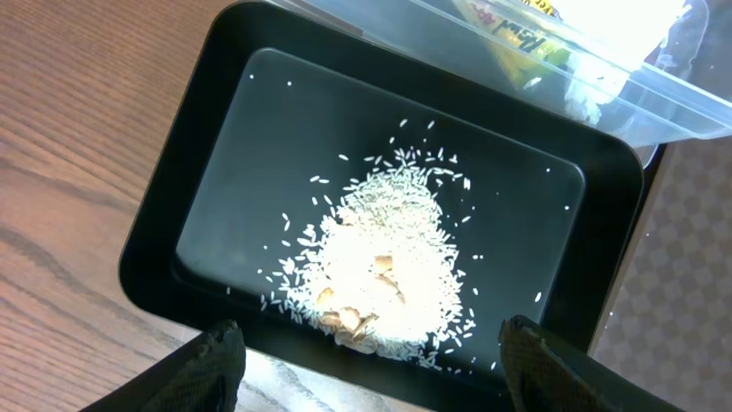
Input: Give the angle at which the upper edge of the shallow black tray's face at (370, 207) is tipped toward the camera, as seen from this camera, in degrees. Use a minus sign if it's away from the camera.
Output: -2
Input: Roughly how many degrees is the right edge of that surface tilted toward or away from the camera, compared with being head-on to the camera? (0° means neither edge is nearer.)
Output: away by 3°
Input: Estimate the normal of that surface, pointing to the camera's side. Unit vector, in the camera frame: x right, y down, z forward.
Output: x=0.05, y=-0.03, z=-1.00
